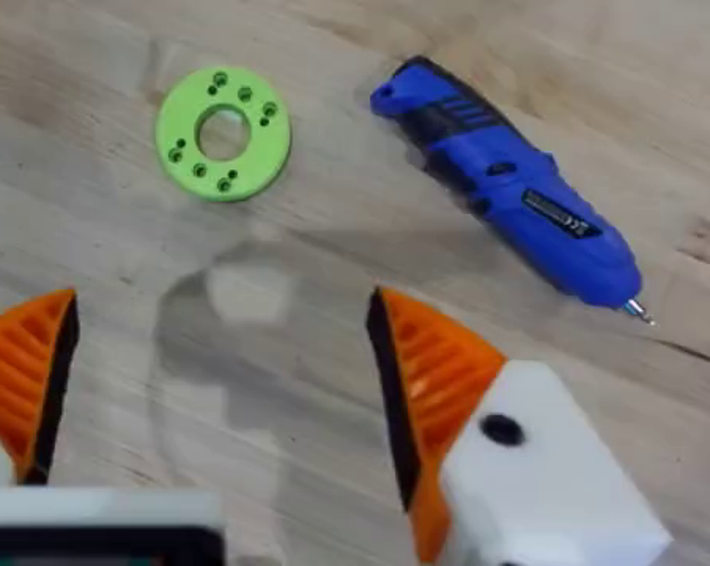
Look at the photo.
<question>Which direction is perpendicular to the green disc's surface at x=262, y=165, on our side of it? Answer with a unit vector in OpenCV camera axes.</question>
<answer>x=0.17, y=0.07, z=-0.98</answer>
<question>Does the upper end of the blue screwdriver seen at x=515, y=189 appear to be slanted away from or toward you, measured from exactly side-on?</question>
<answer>Toward me.</answer>
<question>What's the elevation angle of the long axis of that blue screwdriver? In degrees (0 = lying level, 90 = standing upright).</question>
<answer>2°.</answer>
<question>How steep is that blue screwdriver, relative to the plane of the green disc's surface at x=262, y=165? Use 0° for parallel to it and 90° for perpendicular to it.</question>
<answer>3°.</answer>
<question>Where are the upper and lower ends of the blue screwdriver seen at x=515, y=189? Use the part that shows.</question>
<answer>x=396, y=69 and x=650, y=326</answer>
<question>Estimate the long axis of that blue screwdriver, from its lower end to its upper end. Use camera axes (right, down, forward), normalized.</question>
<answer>x=-0.68, y=-0.73, z=-0.12</answer>
